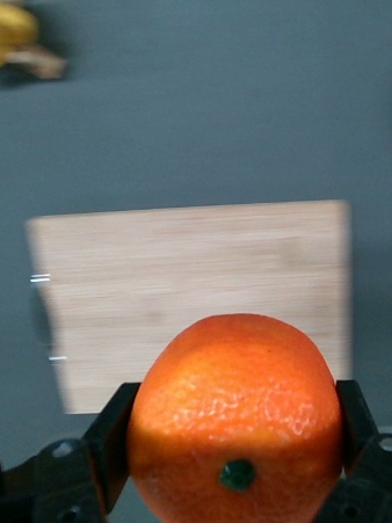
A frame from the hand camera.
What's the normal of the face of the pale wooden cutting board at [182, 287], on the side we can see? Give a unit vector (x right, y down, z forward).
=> (-0.16, 0.29, -0.94)
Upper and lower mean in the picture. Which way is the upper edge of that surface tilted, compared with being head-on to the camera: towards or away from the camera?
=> Towards the camera
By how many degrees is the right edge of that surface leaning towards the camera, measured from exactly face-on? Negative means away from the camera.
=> 11
